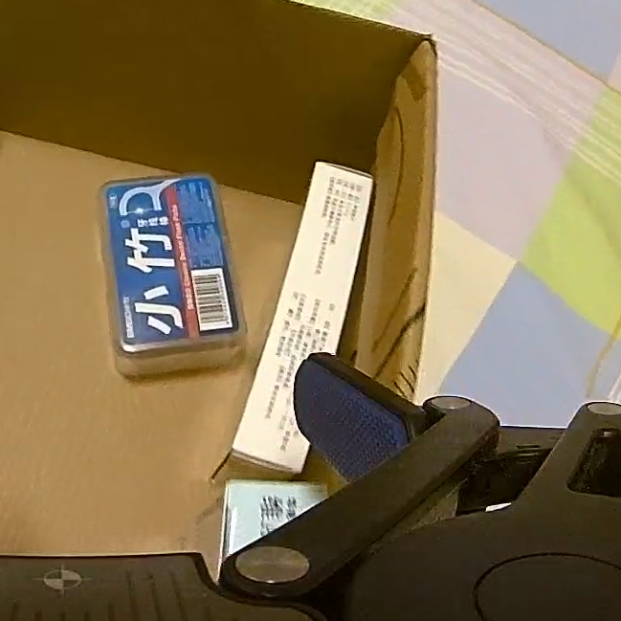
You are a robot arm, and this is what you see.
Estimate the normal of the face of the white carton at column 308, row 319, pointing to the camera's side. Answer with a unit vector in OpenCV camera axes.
[0.22, -0.38, -0.90]

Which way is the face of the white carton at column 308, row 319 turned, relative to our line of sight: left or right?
Right.

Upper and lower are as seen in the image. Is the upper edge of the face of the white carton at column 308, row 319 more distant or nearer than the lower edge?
More distant.

